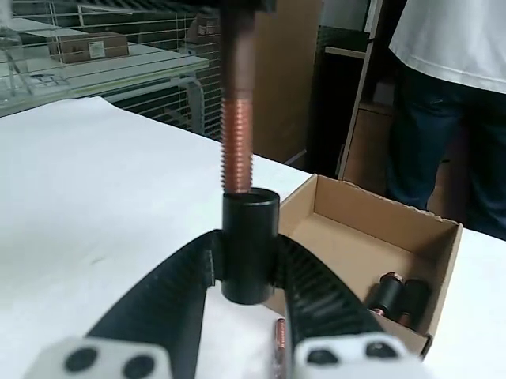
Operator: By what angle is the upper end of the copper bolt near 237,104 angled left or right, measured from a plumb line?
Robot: 4° left.
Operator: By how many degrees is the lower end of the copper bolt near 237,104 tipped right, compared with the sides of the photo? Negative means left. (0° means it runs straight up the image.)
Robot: 1
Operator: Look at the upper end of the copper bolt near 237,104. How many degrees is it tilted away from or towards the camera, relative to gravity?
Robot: 3° away.
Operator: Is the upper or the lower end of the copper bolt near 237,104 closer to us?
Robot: Upper.
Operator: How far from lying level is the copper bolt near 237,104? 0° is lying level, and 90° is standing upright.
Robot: 85°.
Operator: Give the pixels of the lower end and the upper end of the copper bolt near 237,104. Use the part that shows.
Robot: 238,193 and 236,4
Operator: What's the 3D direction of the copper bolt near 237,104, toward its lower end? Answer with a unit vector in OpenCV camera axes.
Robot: x=-0.01, y=0.88, z=0.47
